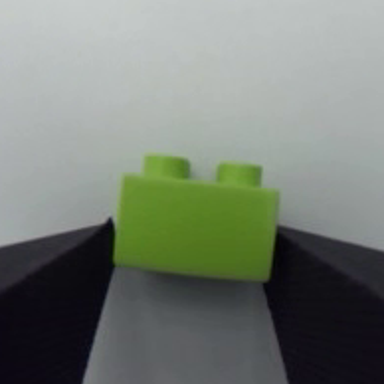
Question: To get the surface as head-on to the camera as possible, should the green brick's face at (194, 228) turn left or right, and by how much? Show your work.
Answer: Normal (right, down, forward): x=0.00, y=0.18, z=-0.98
Result: 0 degrees

